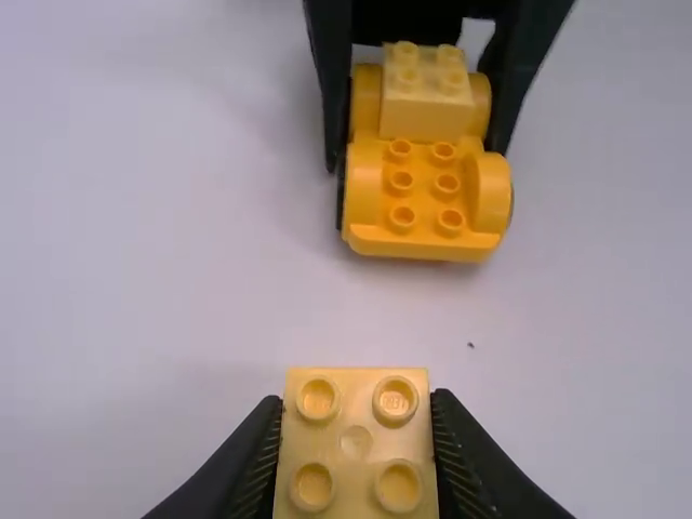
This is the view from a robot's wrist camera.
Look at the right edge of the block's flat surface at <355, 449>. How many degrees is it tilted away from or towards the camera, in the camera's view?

1 degree towards

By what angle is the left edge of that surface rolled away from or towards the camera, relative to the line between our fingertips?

1 degree away

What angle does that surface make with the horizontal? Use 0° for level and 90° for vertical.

8 degrees

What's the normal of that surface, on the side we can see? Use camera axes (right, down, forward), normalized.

x=-0.04, y=-0.51, z=-0.86

